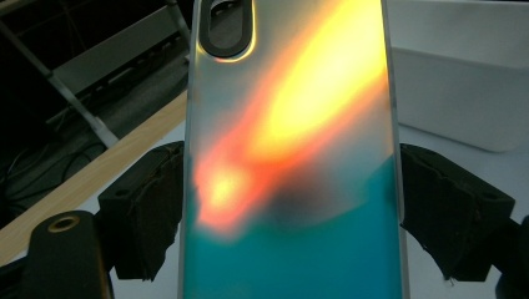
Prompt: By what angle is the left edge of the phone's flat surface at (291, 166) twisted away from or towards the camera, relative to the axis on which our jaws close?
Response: away by 1°

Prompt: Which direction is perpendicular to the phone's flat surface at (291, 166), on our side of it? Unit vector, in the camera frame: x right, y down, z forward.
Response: x=-0.02, y=-0.11, z=-0.99

